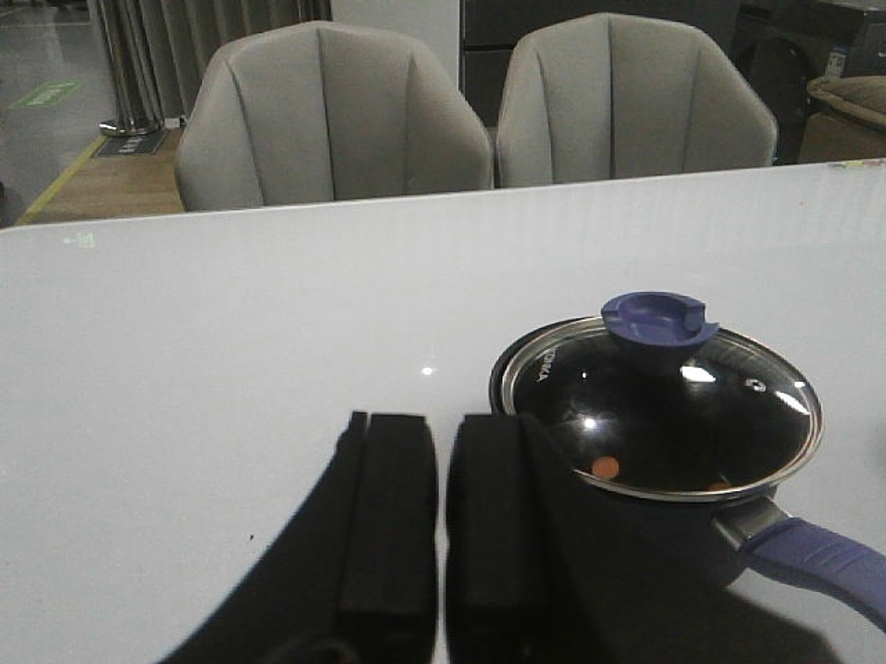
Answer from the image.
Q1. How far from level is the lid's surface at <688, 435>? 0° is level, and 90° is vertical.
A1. 8°

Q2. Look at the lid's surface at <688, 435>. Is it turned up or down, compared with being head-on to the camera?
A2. up

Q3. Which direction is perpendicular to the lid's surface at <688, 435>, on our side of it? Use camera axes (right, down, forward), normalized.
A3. [-0.12, -0.78, -0.62]

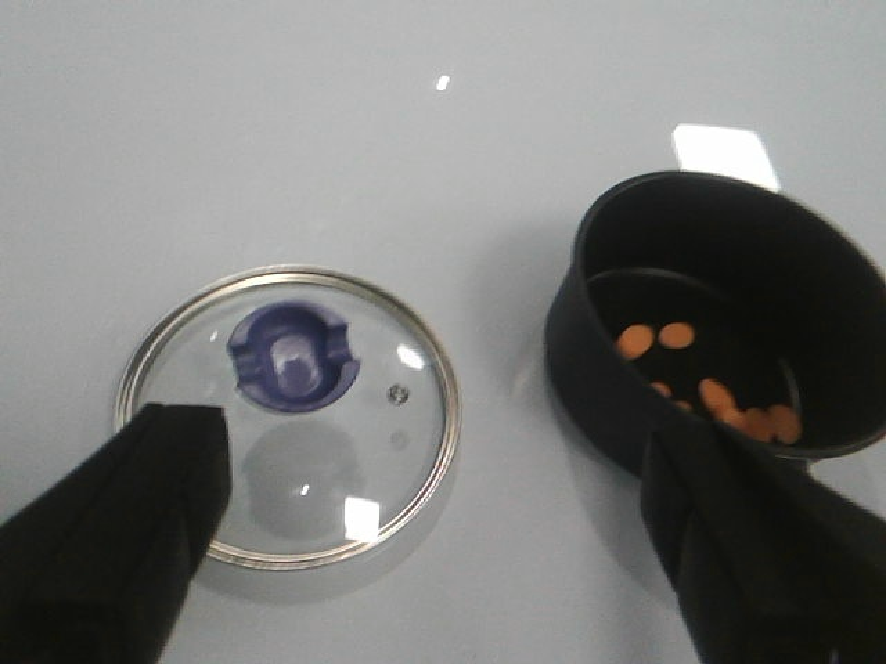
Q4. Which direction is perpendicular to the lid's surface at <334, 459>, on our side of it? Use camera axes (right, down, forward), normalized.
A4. [0.16, -0.49, -0.86]

